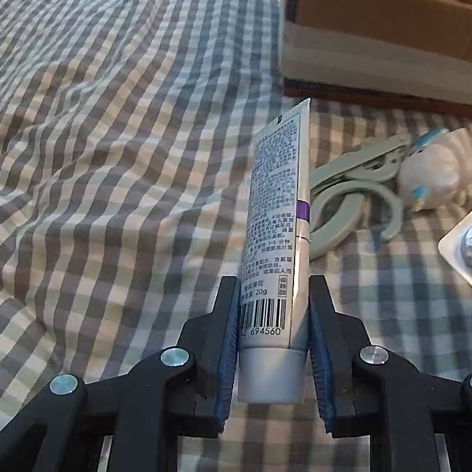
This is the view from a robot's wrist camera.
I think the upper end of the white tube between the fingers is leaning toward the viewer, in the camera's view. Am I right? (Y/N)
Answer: N
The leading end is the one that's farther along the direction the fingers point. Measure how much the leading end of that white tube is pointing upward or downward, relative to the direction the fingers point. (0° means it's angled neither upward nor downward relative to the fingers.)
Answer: 40° upward
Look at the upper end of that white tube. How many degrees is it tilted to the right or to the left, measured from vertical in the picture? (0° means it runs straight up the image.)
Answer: 3° to the right
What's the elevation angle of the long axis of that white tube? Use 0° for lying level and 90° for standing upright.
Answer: 2°
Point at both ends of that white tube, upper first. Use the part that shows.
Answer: (284, 99) and (267, 405)
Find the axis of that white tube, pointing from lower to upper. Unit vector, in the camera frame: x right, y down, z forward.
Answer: x=0.11, y=-0.88, z=0.47
